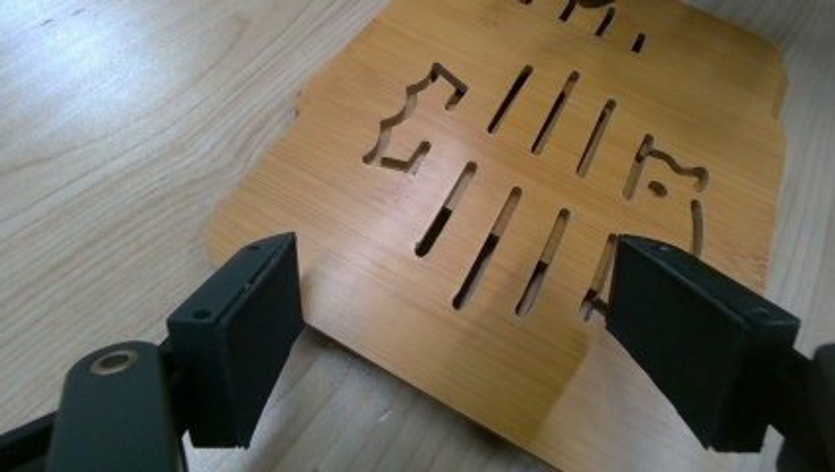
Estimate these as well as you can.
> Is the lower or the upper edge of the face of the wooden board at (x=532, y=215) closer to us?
the lower edge
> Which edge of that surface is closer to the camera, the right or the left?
the left edge
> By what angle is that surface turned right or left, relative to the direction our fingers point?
7° right
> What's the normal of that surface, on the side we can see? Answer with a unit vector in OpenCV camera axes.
(0.09, -0.40, -0.91)
